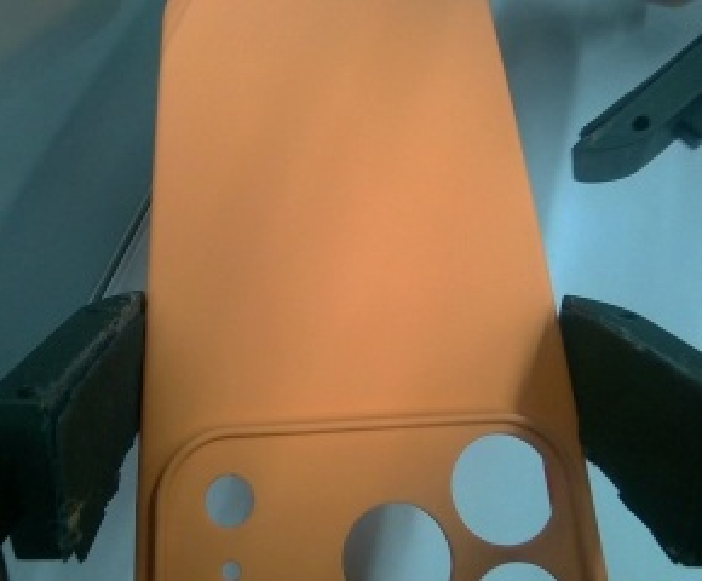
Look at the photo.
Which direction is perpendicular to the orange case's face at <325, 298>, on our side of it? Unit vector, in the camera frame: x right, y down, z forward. x=0.09, y=-0.36, z=-0.93
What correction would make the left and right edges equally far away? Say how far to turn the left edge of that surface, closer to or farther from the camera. turn it 3° farther from the camera
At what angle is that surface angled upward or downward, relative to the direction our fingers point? 39° upward
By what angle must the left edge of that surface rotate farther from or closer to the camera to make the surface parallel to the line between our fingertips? turn it 1° farther from the camera
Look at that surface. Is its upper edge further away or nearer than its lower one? further away
